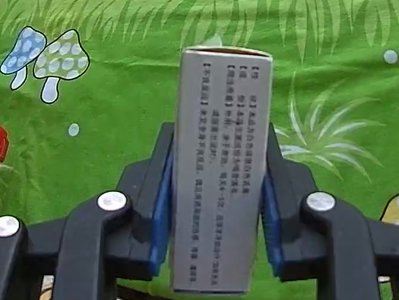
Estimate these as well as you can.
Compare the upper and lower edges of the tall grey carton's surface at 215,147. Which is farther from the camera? The lower edge.
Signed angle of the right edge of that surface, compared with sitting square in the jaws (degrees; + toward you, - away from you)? -2
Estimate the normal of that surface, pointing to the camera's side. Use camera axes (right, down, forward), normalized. [-0.02, 0.21, -0.98]
